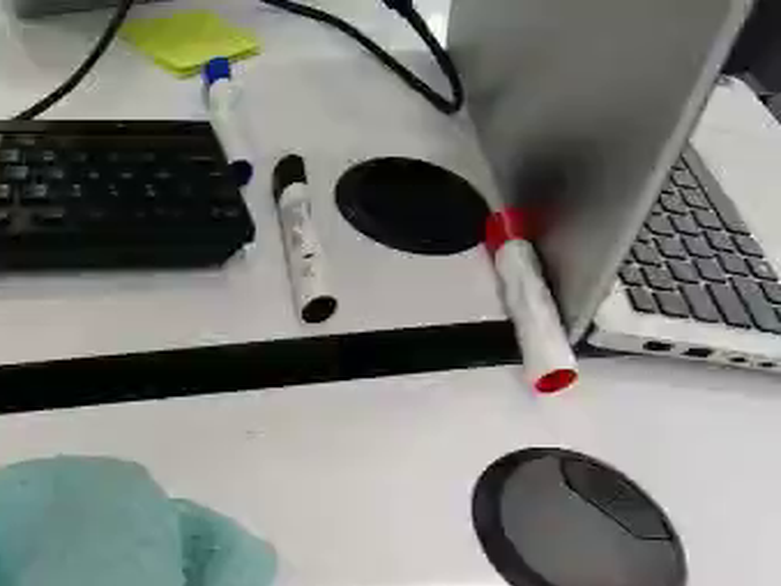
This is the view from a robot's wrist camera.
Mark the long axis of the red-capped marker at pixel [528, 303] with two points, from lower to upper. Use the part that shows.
[556, 392] and [498, 211]

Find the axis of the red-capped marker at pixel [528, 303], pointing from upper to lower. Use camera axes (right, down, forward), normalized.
(0.17, 0.64, -0.74)

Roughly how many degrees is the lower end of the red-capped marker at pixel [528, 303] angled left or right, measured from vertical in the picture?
18° right

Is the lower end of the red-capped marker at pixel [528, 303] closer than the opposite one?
yep

